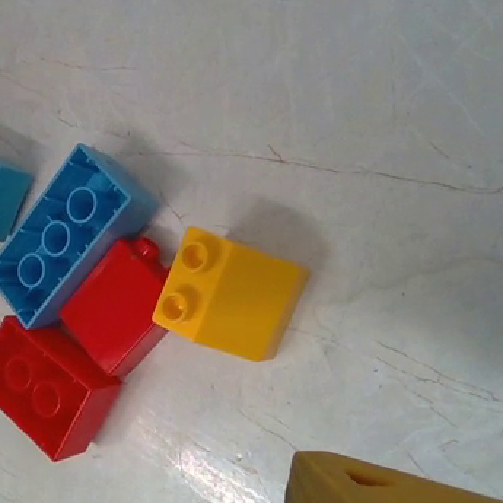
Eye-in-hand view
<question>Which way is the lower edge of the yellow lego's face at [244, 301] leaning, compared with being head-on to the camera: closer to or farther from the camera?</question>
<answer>farther from the camera</answer>
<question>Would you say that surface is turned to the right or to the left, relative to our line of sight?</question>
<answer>to the right</answer>
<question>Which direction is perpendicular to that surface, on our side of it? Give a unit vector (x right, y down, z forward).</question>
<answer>[0.41, 0.17, -0.90]</answer>
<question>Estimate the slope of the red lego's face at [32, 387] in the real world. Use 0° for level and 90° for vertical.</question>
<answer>3 deg</answer>
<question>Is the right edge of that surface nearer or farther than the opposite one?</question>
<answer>nearer</answer>
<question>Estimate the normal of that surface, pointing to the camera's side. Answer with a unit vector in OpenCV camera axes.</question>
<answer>[-0.29, -0.11, -0.95]</answer>
